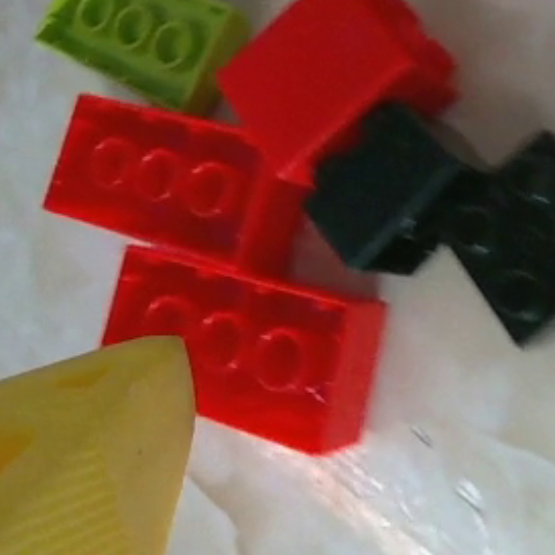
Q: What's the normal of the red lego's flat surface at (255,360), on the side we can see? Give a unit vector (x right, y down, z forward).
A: x=-0.54, y=-0.09, z=-0.84
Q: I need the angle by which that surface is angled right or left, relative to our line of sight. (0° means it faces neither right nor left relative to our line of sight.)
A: 34° left
